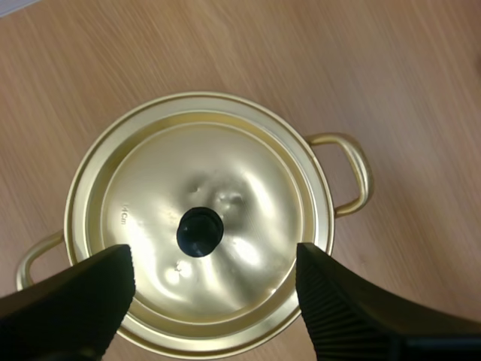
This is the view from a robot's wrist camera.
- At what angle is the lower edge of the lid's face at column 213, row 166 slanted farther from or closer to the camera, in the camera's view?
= Closer to the camera by 5°.
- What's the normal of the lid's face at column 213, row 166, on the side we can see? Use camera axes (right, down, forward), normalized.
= (-0.03, -0.04, -1.00)
